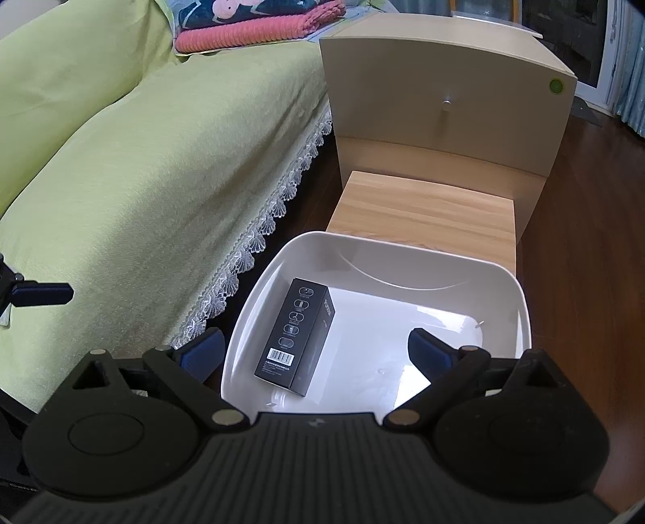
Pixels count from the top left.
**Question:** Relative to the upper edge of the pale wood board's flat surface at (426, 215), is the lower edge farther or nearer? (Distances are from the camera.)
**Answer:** nearer

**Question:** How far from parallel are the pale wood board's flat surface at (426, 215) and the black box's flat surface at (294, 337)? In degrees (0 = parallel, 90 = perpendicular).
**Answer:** 12 degrees

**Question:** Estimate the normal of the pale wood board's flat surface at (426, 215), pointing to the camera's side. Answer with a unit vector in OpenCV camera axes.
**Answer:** (-0.14, -0.58, -0.80)

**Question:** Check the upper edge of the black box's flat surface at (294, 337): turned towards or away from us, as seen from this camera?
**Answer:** away

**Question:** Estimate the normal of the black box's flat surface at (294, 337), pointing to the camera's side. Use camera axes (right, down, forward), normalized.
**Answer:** (0.03, -0.49, -0.87)

